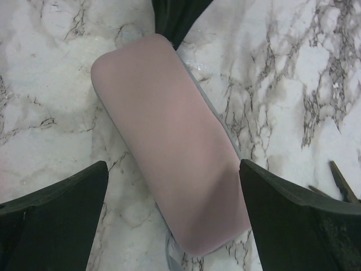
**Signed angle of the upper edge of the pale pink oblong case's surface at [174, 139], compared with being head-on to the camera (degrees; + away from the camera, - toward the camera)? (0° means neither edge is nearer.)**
6

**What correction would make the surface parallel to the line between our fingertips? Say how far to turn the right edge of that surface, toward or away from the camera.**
turn it toward the camera by 5°

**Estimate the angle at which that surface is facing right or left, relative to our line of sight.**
right by 3°

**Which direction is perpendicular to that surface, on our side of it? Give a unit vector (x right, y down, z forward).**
(0.08, -0.13, -0.99)

